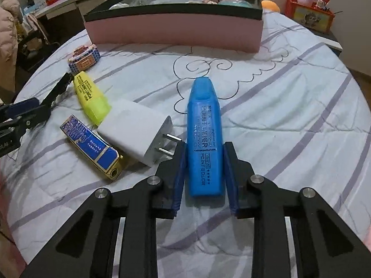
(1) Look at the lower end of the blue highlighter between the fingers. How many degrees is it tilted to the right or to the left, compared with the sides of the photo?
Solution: right by 3°
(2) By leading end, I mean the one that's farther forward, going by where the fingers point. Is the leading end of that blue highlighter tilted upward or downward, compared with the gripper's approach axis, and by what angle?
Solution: up by 42°
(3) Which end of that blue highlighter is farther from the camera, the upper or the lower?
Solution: upper
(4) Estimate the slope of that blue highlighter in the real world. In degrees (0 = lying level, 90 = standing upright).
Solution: 7°
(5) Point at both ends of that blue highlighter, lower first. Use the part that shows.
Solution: (x=207, y=196) and (x=201, y=77)
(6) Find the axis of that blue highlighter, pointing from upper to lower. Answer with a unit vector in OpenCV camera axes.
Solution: x=-0.01, y=0.93, z=-0.37
